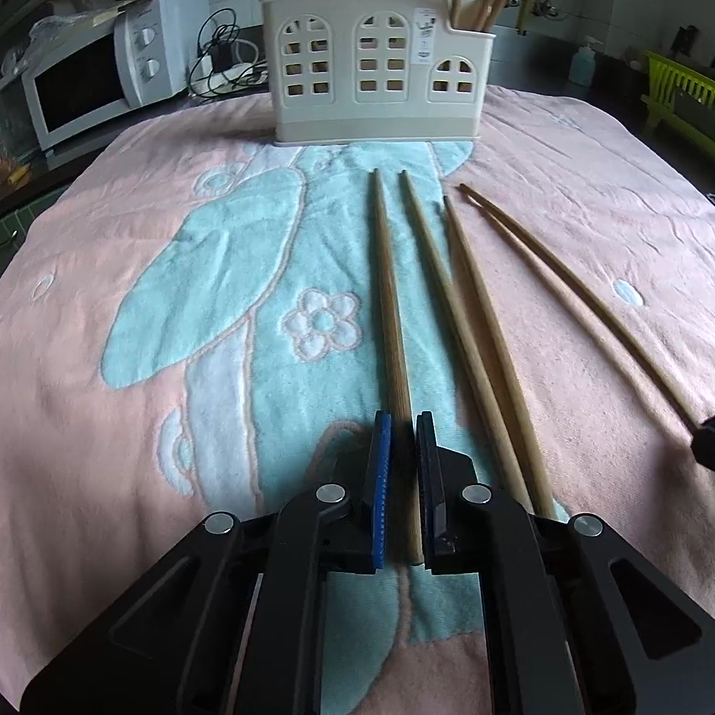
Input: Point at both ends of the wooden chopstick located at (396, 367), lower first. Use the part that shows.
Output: (417, 564) and (377, 169)
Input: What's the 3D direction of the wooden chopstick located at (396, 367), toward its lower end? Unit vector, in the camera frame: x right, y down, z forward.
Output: [0.03, 0.84, -0.54]
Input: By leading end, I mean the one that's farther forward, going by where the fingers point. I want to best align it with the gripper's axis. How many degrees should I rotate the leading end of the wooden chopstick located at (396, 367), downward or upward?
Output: turn it downward by 38°
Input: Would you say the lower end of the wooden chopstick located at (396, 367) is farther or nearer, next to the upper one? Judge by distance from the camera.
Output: nearer
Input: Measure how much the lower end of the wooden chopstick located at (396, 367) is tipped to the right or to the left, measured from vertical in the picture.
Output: to the right by 6°
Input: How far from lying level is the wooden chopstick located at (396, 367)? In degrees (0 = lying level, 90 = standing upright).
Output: 1°
